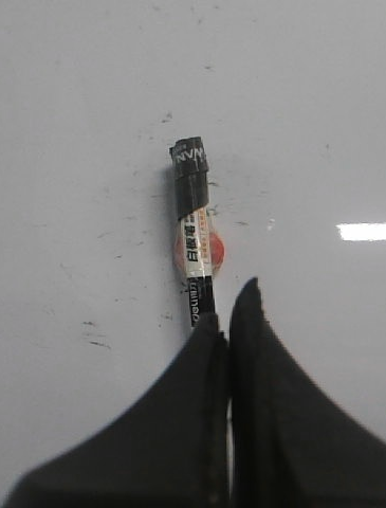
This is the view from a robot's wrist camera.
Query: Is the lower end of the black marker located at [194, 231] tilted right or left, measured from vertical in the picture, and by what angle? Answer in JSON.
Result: {"direction": "right", "degrees": 5}
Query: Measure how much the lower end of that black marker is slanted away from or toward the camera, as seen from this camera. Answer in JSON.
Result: {"direction": "toward", "degrees": 3}
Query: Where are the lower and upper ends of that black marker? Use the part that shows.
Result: [202, 324] and [186, 137]
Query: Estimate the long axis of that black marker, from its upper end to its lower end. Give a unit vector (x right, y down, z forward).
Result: x=0.09, y=1.00, z=0.00
